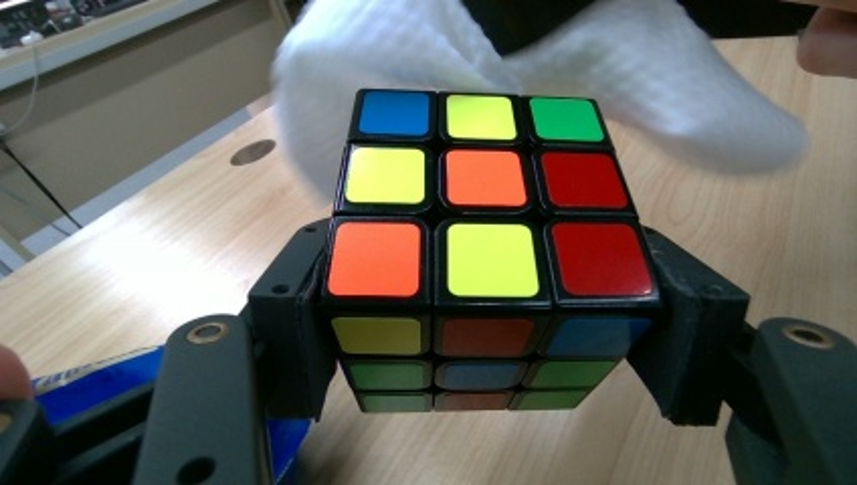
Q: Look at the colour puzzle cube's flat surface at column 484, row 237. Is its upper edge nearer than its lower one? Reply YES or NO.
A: NO
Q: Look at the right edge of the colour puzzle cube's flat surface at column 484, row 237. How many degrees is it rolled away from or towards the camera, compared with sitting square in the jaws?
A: away from the camera by 4°
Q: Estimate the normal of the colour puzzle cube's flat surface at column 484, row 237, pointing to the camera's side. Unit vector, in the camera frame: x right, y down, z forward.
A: [0.06, -0.56, -0.83]
